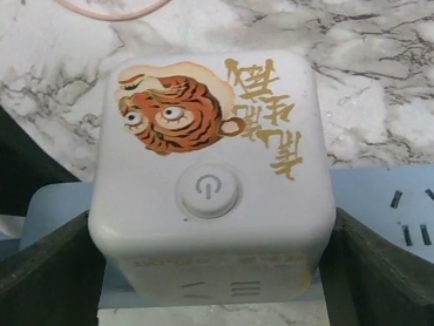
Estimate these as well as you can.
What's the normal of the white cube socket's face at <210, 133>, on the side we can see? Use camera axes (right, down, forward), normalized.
(-0.08, -0.42, -0.90)

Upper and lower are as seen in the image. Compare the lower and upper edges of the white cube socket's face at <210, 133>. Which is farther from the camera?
the upper edge

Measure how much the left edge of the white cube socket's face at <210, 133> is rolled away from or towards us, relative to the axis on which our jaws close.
2° away from us

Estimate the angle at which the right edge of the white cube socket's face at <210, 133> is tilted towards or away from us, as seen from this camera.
6° towards us

